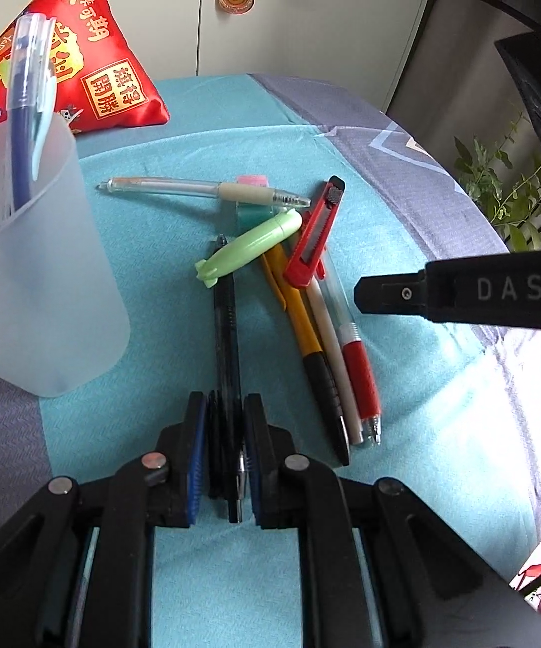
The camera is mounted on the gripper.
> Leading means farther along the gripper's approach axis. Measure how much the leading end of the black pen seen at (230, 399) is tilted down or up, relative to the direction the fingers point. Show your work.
Ends: upper (224, 274); lower (235, 523)
Axis, lower to upper (right, down, forward): x=-0.10, y=-0.88, z=0.46
Fingers: x=-0.14, y=-0.26, z=0.96
Result: 47 degrees up
